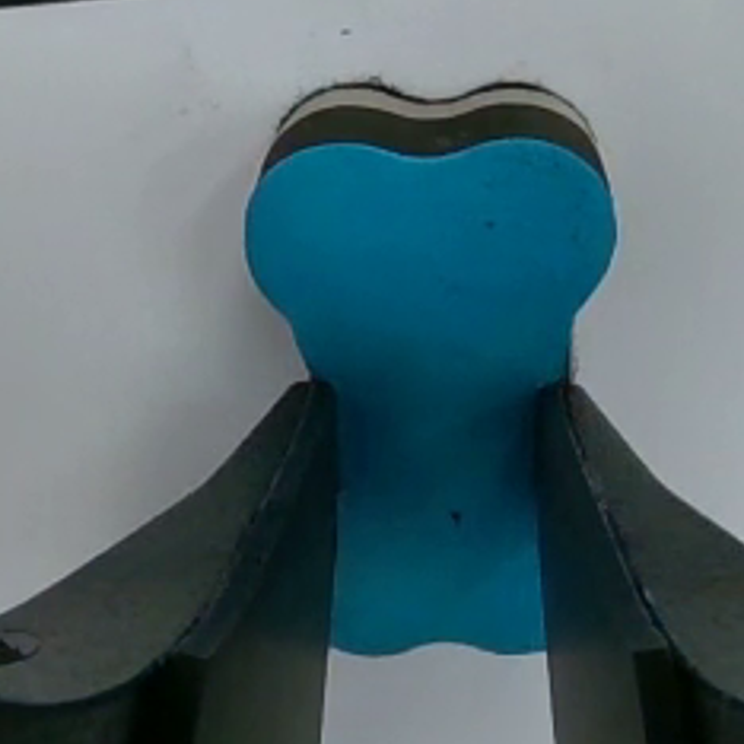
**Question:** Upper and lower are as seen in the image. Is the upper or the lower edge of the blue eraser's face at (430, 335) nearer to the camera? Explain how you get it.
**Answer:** Normal (right, down, forward): (-0.05, 0.50, -0.86)
Result: The upper edge

